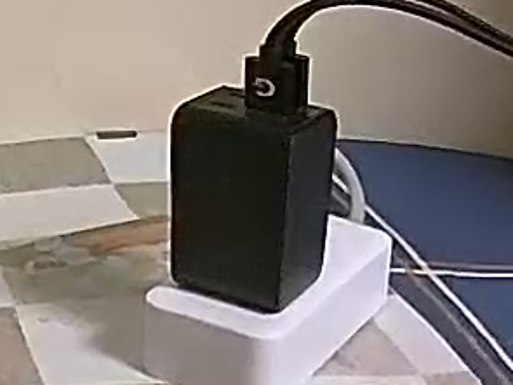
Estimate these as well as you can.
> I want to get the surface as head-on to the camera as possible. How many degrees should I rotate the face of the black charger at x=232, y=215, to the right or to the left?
turn it 23 deg to the right
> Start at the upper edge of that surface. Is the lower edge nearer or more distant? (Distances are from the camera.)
more distant
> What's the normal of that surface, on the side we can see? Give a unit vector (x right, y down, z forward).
x=-0.36, y=0.32, z=-0.88
